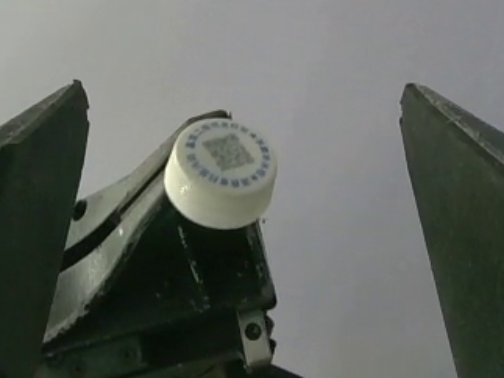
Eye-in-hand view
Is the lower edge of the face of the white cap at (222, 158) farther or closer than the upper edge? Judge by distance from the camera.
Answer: Closer
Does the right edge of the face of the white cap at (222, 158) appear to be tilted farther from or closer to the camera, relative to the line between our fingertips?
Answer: Farther from the camera
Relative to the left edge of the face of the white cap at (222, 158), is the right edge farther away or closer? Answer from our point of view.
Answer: Farther away
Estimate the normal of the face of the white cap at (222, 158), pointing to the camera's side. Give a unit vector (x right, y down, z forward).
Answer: (0.16, -0.66, -0.73)
